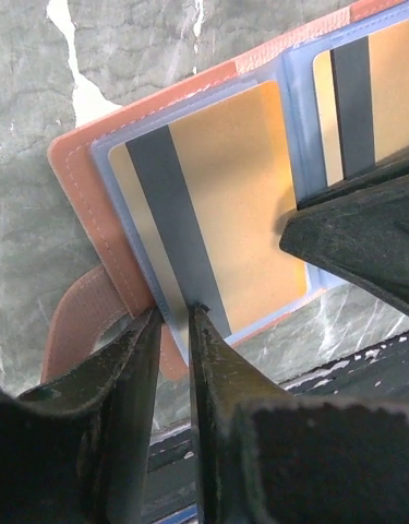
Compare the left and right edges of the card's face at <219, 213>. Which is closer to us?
Left.
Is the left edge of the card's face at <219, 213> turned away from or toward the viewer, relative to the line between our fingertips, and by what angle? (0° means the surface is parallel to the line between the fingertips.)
Toward by 27 degrees.
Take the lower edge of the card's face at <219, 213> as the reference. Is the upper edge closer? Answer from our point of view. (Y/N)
Y
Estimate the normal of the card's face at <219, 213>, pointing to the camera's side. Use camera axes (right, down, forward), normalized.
x=0.46, y=0.41, z=-0.79
